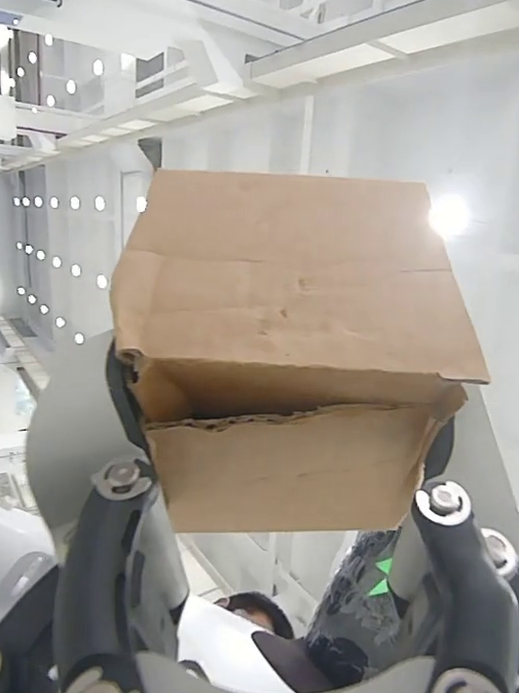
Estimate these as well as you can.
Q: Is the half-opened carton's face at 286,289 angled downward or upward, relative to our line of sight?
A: Upward.
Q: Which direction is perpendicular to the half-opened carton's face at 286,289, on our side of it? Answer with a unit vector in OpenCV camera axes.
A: (0.02, -0.66, -0.75)
